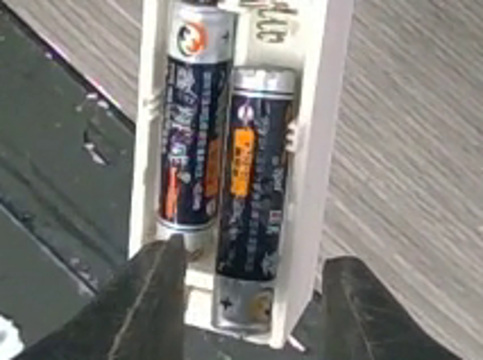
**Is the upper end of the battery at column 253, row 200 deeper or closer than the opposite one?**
closer

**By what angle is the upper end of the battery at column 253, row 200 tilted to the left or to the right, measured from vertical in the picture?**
right by 5 degrees

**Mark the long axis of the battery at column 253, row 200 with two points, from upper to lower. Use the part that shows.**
column 265, row 66 and column 240, row 334

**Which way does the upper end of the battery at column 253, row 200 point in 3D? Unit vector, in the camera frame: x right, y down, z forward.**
x=0.08, y=-0.92, z=-0.39

